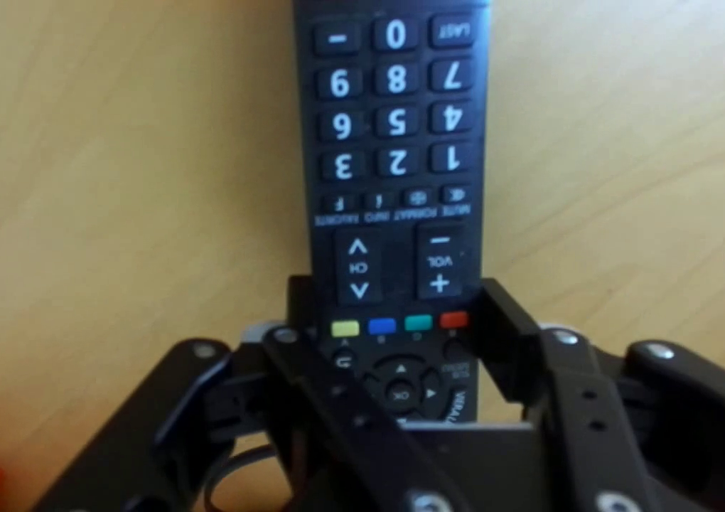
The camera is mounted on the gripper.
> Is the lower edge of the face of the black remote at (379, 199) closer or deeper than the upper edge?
deeper
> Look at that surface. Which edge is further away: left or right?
right
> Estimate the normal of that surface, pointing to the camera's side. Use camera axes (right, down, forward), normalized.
[0.11, 0.29, -0.95]
